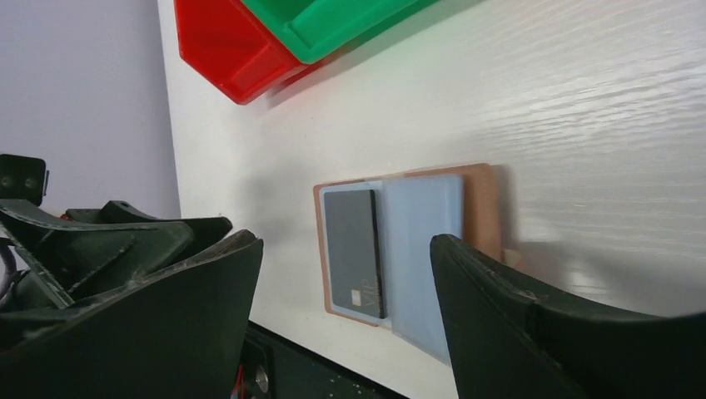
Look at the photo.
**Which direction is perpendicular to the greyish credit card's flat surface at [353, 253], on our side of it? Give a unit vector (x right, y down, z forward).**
x=-0.77, y=0.09, z=-0.63

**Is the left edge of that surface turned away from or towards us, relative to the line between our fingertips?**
away

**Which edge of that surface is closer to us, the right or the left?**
right

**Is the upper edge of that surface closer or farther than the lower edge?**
closer

